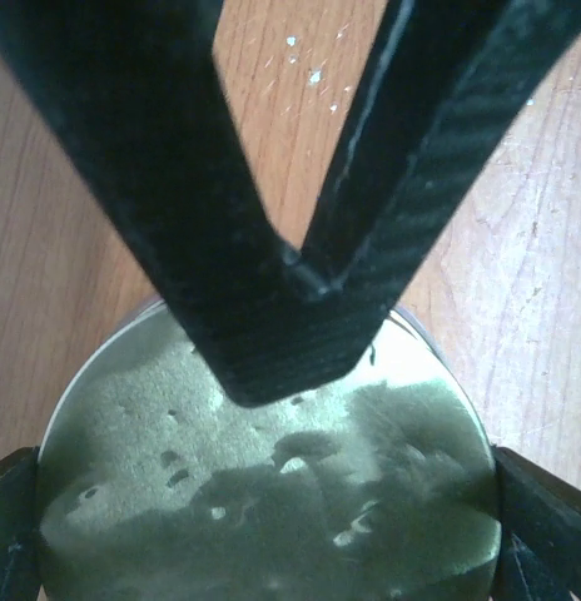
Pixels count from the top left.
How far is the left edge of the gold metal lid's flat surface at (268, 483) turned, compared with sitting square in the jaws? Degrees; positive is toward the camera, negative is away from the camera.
-3

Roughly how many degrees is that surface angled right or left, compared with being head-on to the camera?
Left by 3 deg

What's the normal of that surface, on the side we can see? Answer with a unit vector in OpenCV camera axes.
[0.00, 0.00, -1.00]

